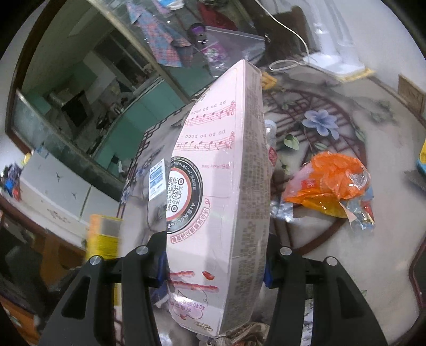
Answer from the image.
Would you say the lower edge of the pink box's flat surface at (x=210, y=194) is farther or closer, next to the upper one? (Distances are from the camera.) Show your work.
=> Normal (right, down, forward): x=-0.48, y=-0.30, z=-0.82
Result: Closer.
